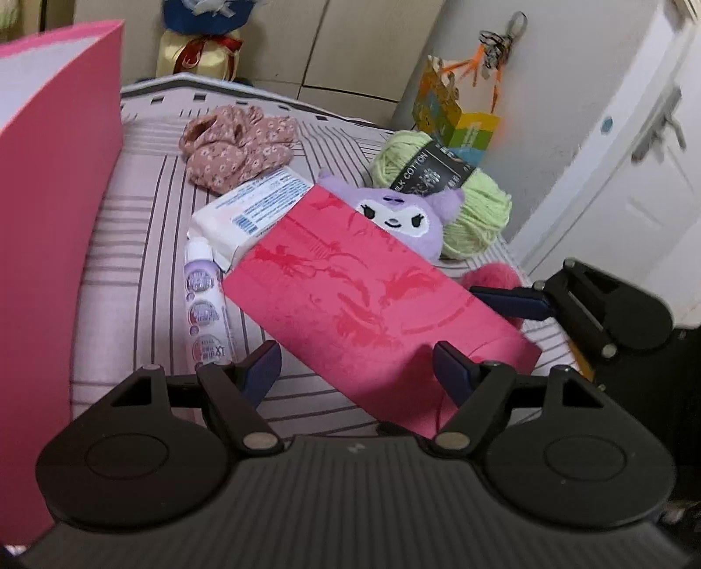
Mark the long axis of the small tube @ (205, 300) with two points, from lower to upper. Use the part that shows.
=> (215, 366) and (199, 234)
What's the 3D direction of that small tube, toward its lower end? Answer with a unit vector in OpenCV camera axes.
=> (0.33, 0.83, -0.46)
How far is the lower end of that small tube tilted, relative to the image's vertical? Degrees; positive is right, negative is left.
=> 7
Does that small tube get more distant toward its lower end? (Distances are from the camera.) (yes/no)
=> no
